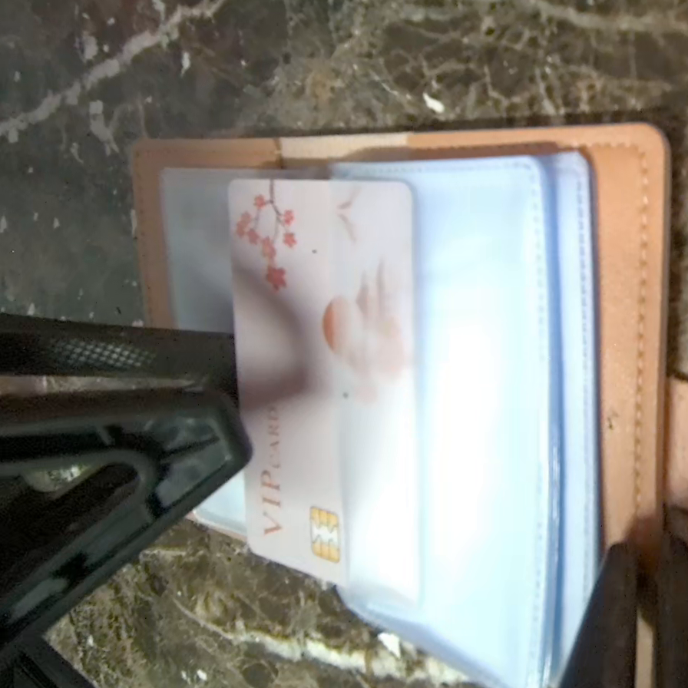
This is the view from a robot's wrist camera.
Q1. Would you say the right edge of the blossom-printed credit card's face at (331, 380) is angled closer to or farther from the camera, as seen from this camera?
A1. closer

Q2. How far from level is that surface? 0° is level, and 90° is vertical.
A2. 3°

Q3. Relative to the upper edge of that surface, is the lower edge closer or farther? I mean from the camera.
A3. farther

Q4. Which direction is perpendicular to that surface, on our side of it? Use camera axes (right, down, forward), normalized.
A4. (-0.76, 0.19, -0.62)

